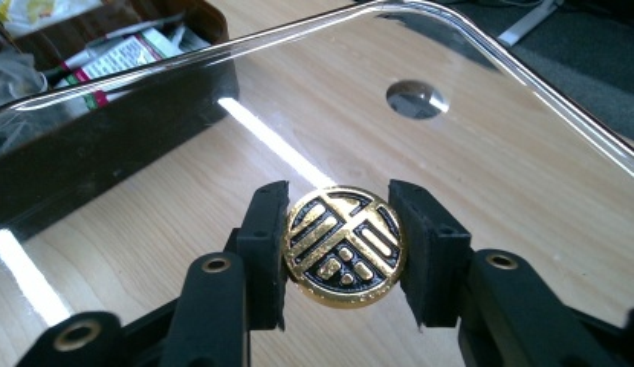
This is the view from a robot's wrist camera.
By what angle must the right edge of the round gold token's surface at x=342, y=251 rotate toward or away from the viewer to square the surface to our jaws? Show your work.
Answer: Normal (right, down, forward): (-0.01, -0.54, -0.84)
Line between the fingertips: (1.00, 0.01, 0.03)
Result: Turn it away from the viewer by 2 degrees.
